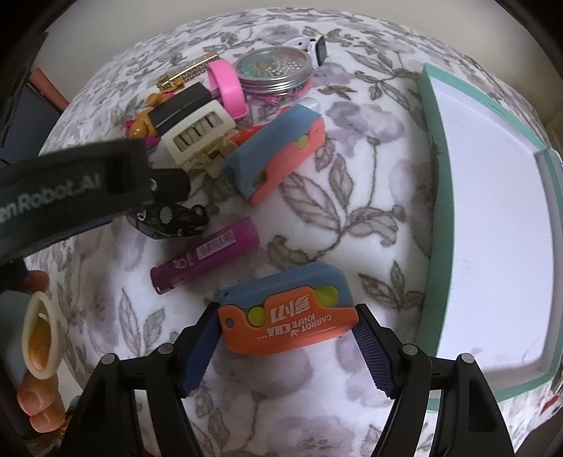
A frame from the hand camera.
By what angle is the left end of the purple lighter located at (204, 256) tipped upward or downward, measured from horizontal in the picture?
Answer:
28 degrees downward
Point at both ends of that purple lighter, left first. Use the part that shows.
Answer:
(152, 285) and (256, 229)
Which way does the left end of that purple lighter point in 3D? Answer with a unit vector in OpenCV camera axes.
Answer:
x=-0.90, y=0.44, z=-0.03
